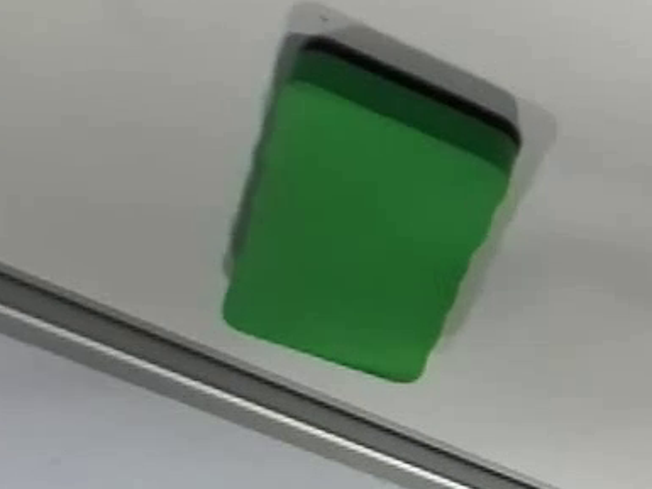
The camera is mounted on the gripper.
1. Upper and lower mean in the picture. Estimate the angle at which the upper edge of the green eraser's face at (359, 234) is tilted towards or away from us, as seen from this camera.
towards by 44 deg
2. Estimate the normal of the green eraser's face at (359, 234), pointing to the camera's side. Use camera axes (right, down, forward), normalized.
(-0.25, 0.68, -0.68)
